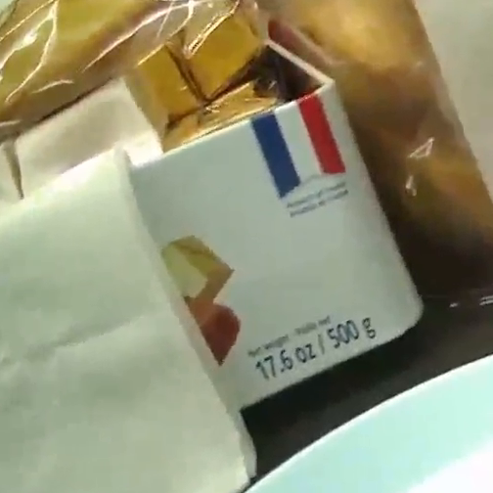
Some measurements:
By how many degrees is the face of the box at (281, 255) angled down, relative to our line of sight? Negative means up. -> 14
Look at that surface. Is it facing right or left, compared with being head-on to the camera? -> Right
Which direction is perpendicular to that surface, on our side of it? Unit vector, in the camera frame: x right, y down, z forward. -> x=0.12, y=0.23, z=-0.97
